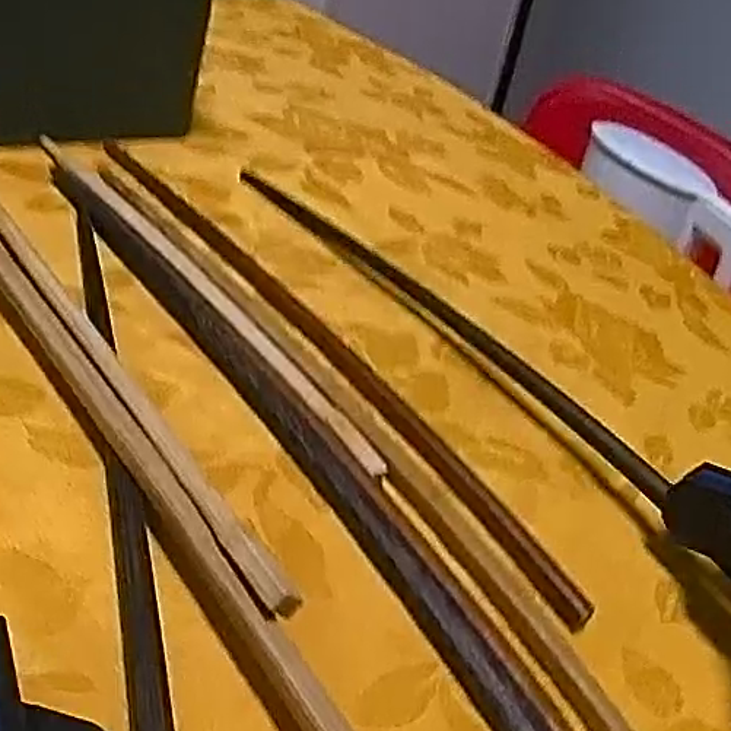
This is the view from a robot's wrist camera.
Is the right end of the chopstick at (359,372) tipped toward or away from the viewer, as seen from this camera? Toward the viewer
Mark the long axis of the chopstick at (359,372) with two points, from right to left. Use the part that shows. (585,622) and (105,145)
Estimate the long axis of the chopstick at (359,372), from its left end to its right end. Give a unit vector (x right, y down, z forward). [0.63, 0.59, -0.51]
